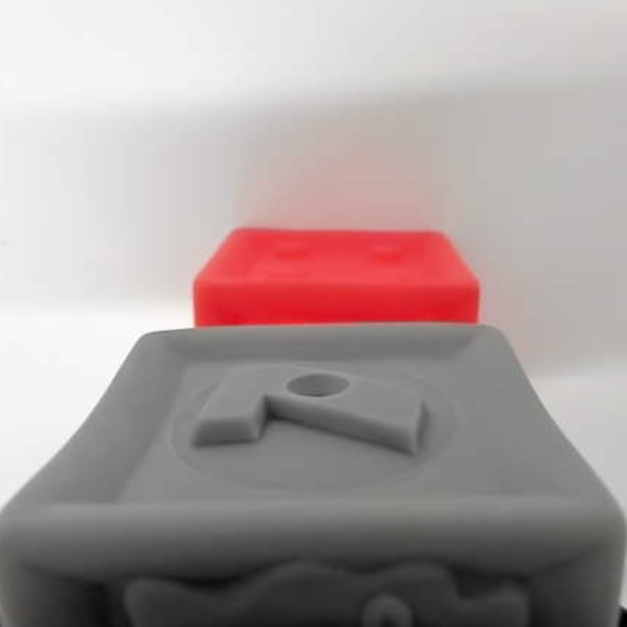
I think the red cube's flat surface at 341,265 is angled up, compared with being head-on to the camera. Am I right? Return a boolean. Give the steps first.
Normal (right, down, forward): (0.01, -0.95, -0.31)
Result: true
